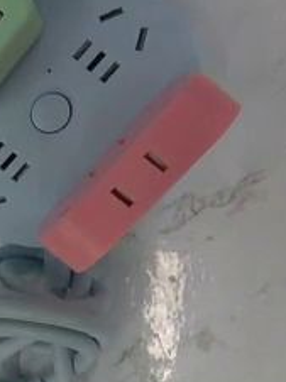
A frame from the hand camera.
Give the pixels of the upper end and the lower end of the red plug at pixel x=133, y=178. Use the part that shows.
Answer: x=221, y=88 and x=56, y=257
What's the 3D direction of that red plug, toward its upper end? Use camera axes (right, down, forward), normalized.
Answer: (0.68, -0.74, 0.02)
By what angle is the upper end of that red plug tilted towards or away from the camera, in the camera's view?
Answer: 2 deg away
